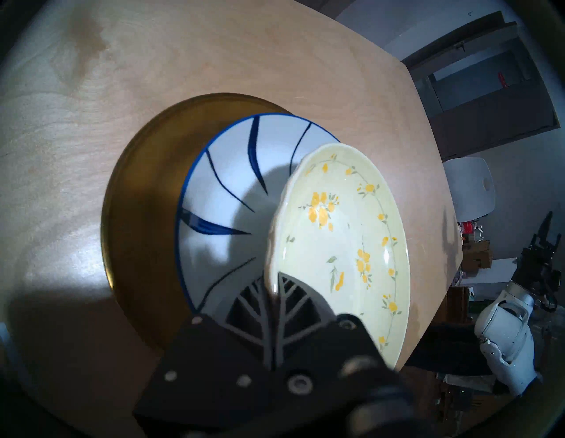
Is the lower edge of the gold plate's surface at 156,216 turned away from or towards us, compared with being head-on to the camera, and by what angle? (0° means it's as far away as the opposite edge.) towards by 7°
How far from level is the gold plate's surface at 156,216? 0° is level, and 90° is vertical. 2°
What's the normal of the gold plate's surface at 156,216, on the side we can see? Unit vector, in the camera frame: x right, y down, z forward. [0.58, -0.12, -0.80]
